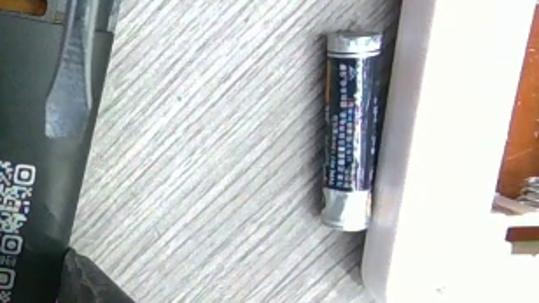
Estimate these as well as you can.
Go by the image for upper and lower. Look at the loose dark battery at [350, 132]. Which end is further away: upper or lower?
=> lower
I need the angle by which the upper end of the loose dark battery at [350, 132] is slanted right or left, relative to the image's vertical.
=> right by 3 degrees
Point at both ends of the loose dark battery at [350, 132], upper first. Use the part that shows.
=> [356, 29] and [344, 232]
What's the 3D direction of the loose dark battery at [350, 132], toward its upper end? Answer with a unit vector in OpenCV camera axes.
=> [0.01, -0.96, -0.28]
